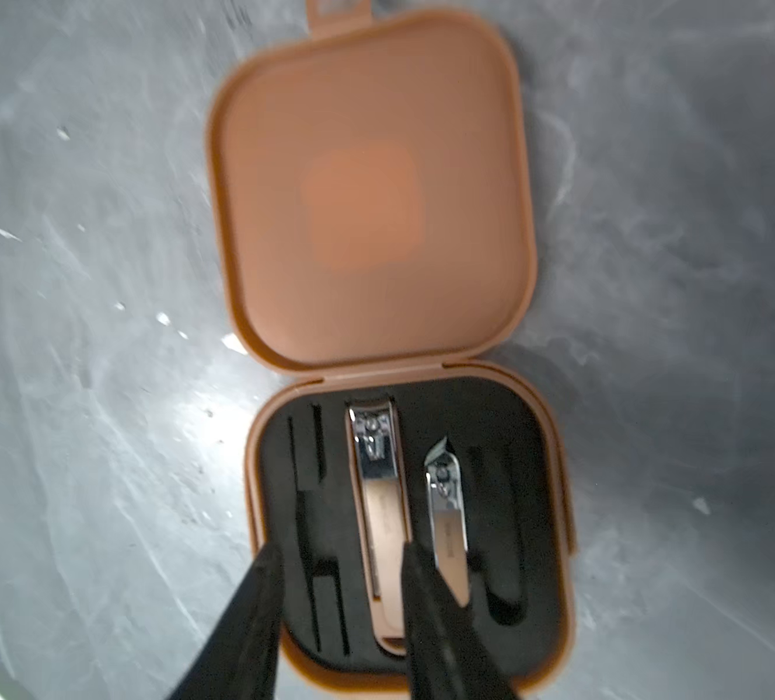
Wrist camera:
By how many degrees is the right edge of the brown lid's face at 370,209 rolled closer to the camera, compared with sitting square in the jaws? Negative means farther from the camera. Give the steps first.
Normal (right, down, forward): (0.01, 0.04, -1.00)
Line between the fingertips: (0.99, 0.01, 0.16)
Result: 9
